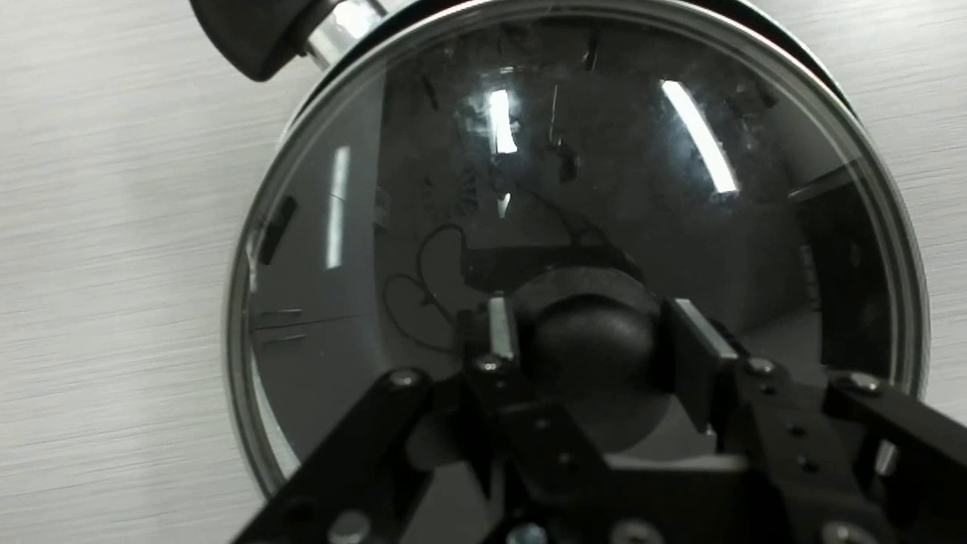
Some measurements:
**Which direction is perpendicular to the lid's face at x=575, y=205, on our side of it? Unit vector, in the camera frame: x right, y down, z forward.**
[-0.03, 0.14, -0.99]

